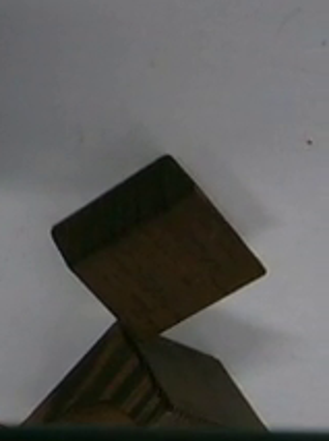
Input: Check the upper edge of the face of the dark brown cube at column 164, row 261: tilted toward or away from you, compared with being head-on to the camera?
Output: Toward
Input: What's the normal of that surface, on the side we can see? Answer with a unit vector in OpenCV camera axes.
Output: x=0.33, y=0.50, z=-0.80
